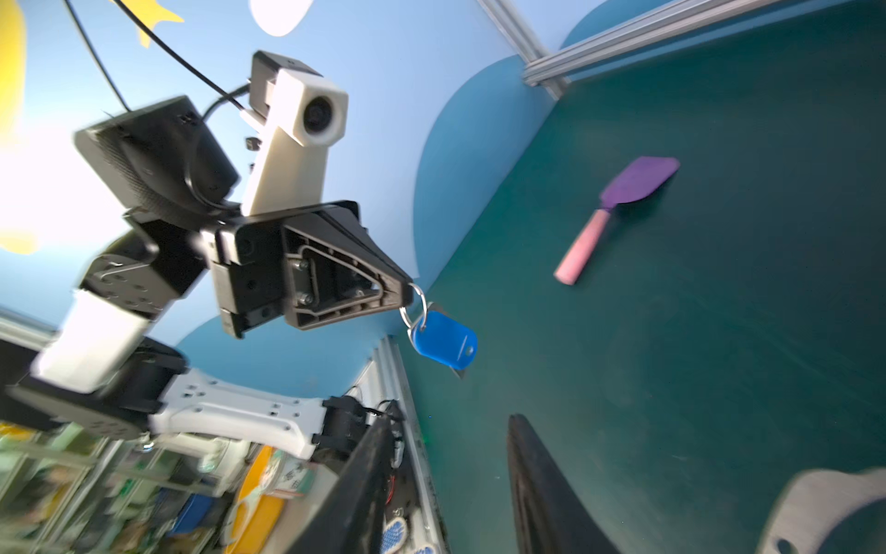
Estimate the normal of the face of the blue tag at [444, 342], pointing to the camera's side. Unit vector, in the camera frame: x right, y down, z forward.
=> [0.32, -0.12, -0.94]
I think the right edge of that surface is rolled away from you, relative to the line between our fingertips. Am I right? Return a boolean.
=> True
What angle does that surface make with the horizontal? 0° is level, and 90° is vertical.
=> 76 degrees
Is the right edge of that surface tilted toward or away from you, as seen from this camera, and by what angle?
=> 19 degrees away
